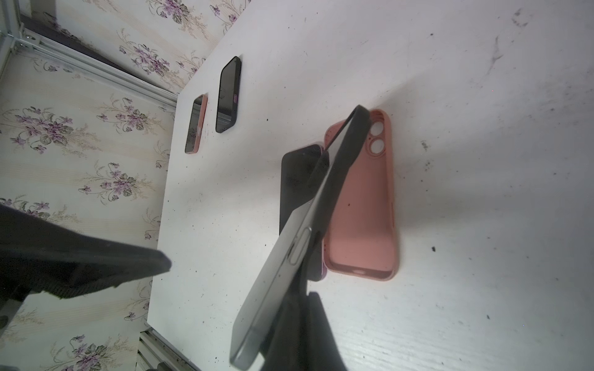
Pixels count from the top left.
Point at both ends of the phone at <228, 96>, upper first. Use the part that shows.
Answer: <232, 54> and <224, 134>
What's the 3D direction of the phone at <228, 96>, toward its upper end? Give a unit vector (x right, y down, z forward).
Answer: [0.04, -0.99, 0.17]
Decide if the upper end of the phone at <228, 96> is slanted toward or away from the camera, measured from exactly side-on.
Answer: away from the camera
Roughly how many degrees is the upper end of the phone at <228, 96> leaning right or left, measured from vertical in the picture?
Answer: right by 6°
